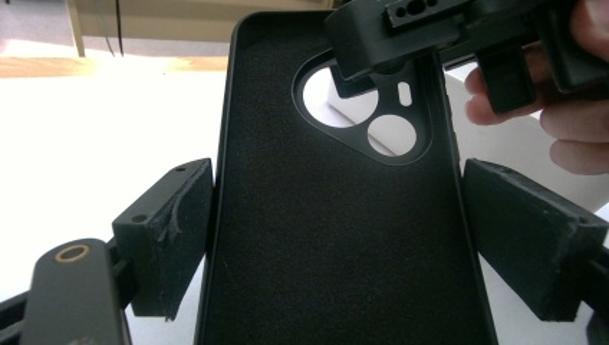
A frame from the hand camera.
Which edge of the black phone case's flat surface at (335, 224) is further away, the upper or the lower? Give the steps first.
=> Normal (right, down, forward): x=0.00, y=-0.44, z=-0.90
Result: upper
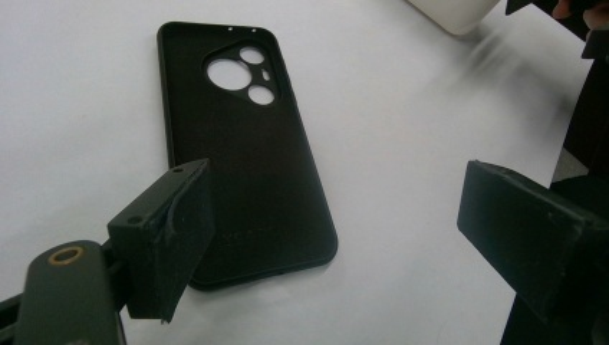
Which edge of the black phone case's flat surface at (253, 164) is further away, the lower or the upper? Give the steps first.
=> Normal (right, down, forward): x=0.30, y=-0.49, z=-0.82
Result: upper
